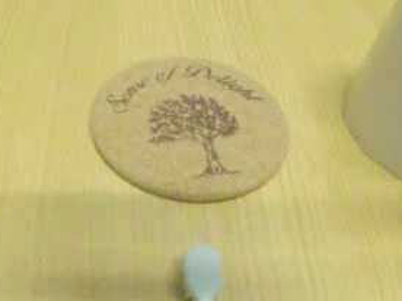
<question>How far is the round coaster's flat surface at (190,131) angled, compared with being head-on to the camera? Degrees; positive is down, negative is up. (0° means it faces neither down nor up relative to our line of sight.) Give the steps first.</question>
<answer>Normal (right, down, forward): [0.18, -0.59, -0.79]
Result: -39</answer>
